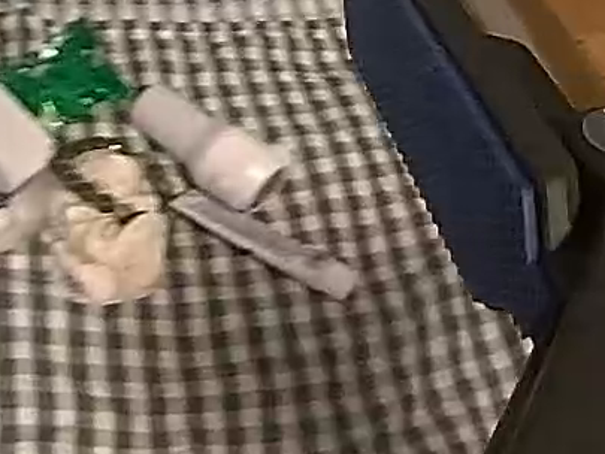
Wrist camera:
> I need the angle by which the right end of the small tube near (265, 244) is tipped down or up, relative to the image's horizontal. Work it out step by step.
Ends: right (354, 289); left (176, 195)
Result: down by 28°
